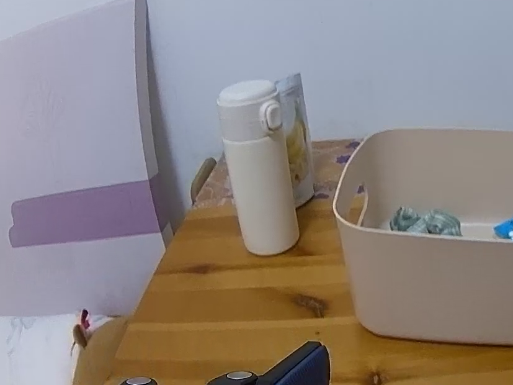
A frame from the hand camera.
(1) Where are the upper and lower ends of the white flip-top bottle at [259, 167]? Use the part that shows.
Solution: [246, 81] and [276, 253]
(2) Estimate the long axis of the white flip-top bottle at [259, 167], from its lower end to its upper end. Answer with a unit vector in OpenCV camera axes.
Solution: [-0.18, -0.85, -0.49]
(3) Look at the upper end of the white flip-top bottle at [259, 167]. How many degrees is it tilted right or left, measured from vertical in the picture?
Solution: Left by 10°
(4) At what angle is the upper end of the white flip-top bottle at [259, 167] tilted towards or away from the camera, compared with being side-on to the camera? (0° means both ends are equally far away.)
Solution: Towards the camera by 27°
